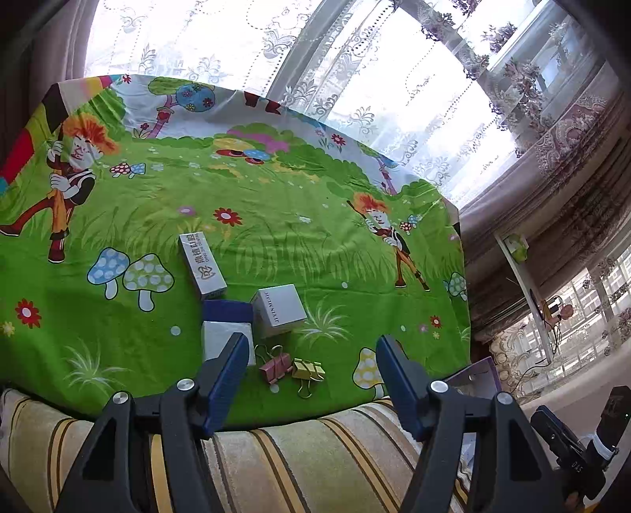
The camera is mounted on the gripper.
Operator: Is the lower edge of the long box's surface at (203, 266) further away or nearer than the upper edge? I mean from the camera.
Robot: nearer
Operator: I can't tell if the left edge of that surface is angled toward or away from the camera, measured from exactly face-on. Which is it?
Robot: toward
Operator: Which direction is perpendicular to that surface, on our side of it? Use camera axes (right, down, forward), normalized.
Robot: (0.49, -0.57, -0.66)
